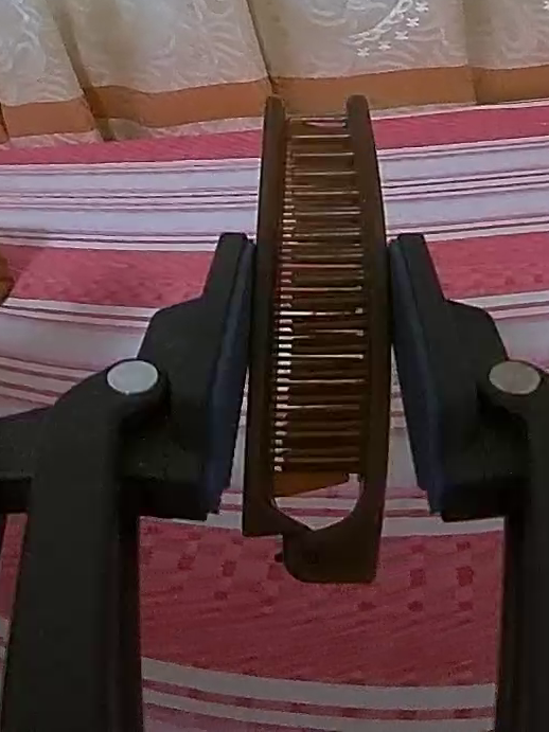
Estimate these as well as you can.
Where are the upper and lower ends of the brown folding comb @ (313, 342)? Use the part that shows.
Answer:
(320, 97) and (307, 582)
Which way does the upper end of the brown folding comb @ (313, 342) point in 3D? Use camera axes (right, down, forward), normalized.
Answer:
x=0.06, y=-0.94, z=0.35
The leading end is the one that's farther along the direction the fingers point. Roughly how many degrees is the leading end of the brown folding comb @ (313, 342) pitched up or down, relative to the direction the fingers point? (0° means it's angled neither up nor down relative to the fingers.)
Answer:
up by 30°
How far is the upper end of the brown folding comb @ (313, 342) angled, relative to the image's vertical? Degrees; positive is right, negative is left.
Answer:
2
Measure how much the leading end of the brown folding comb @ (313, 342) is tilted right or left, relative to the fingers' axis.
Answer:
right by 2°
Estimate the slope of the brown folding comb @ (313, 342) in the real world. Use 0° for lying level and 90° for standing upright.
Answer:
26°
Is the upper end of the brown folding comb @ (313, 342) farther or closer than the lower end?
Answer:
farther
